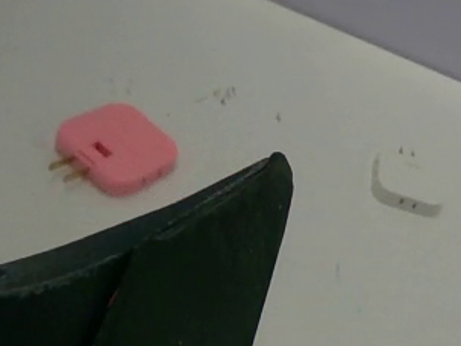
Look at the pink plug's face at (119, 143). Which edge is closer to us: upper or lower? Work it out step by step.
Normal (right, down, forward): x=0.24, y=-0.61, z=-0.75
Result: Lower
